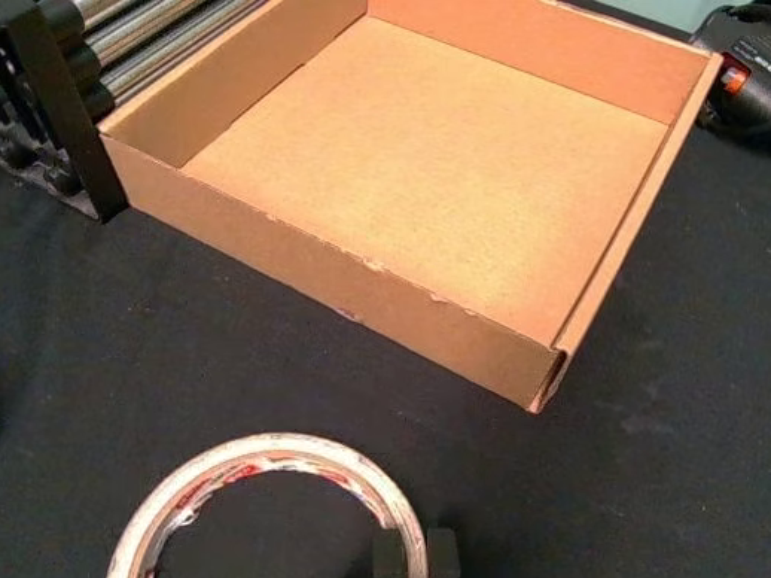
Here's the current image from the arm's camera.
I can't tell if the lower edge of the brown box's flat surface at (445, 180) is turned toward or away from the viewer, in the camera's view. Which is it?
toward
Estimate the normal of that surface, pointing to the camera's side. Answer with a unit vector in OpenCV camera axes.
x=0.02, y=-0.63, z=-0.78
